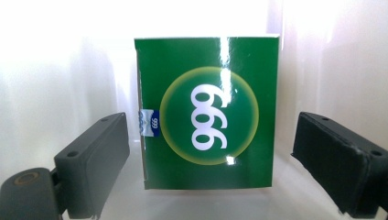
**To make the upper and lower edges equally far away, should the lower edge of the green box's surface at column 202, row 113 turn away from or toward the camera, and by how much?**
turn it 11° toward the camera

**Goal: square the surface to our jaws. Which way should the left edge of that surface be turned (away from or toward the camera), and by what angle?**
turn it 1° toward the camera

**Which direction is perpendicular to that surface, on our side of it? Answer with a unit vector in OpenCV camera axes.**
(-0.02, 0.18, -0.98)

